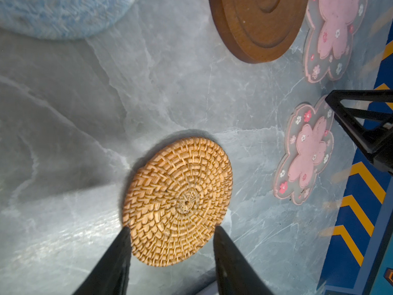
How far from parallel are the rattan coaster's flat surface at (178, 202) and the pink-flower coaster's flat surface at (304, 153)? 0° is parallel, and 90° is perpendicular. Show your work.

Normal (right, down, forward): (0.59, 0.26, -0.76)
Other normal: (0.59, 0.27, -0.76)
Result: 1°.

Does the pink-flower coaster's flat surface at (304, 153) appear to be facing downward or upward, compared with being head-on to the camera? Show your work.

Normal (right, down, forward): (0.59, 0.27, -0.76)
Result: Downward.

